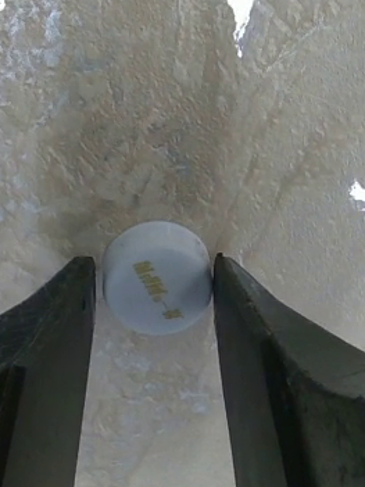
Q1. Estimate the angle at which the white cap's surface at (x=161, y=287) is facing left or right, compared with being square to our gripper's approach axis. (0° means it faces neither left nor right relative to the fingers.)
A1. 0°

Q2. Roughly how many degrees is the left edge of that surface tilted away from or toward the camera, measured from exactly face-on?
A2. 1° toward

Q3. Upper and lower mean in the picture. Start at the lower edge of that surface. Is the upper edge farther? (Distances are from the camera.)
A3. no

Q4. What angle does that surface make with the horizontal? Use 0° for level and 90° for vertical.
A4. 3°

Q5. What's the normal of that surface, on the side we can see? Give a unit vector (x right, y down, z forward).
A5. (0.05, 0.47, -0.88)

